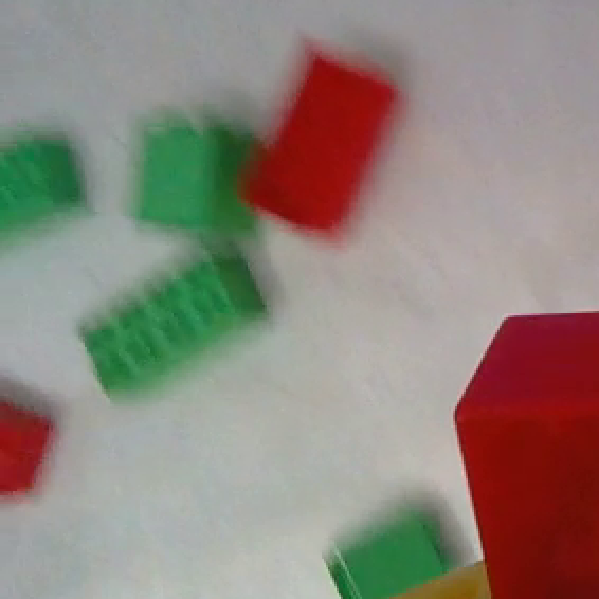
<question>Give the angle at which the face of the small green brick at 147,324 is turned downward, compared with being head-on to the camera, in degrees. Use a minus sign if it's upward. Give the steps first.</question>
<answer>Normal (right, down, forward): (-0.53, 0.02, -0.85)
Result: 3</answer>
